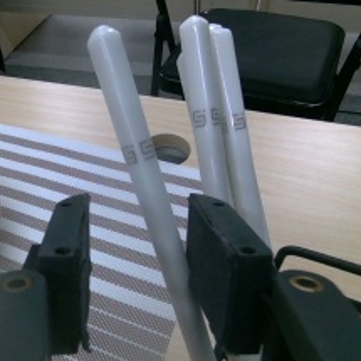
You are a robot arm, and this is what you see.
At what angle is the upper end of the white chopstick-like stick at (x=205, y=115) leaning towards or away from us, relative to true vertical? 37 deg away
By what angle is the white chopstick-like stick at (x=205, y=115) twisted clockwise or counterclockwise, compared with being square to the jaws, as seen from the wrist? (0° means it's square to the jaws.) 13 deg CCW
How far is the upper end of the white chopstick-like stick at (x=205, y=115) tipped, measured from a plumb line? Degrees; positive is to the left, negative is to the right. 20
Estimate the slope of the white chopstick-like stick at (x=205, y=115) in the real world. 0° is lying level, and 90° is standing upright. 50 deg
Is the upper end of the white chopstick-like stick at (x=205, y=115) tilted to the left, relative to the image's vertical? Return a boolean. true
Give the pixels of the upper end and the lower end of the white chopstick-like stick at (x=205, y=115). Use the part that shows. (x=189, y=18) and (x=220, y=205)
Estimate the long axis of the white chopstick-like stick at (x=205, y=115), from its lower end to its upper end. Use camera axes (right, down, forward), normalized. [-0.18, -0.97, -0.16]
